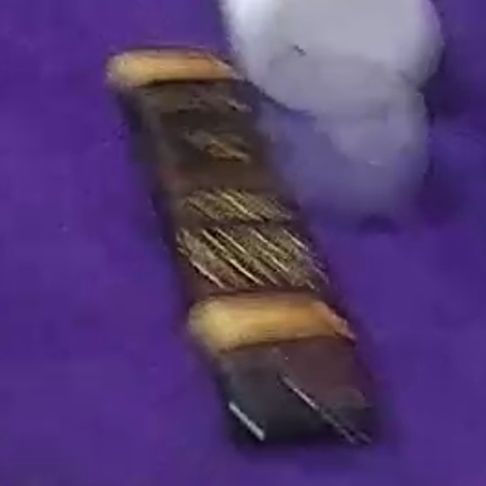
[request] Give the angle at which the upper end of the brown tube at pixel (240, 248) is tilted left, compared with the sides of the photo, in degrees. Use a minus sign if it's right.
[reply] 20
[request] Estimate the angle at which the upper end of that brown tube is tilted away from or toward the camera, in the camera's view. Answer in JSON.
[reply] {"direction": "away", "degrees": 37}
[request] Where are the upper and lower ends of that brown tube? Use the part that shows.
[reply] (156, 38) and (312, 462)
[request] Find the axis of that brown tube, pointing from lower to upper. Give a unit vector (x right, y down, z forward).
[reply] x=-0.28, y=-0.76, z=0.58
